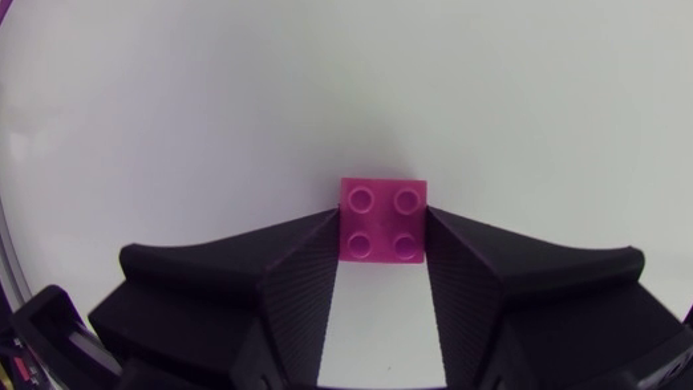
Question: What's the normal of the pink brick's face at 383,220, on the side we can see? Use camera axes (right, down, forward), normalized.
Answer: (-0.13, 0.03, -0.99)

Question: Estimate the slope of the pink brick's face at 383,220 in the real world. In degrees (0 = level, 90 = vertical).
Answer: 3°

